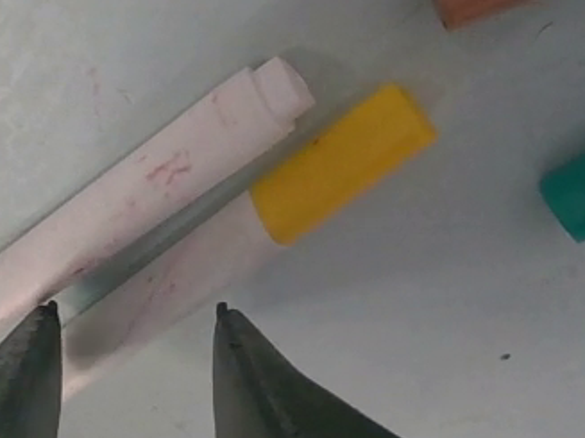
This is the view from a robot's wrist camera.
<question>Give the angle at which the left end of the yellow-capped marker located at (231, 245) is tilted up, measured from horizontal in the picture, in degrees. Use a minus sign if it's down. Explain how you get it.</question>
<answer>Ends: left (50, 377); right (418, 107)
Result: -36</answer>
